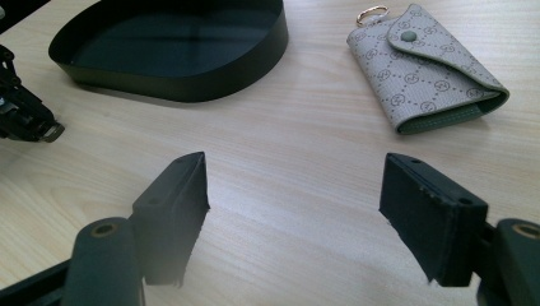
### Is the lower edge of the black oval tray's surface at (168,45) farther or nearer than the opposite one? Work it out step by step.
Normal (right, down, forward): [-0.24, -0.55, -0.80]
Result: nearer

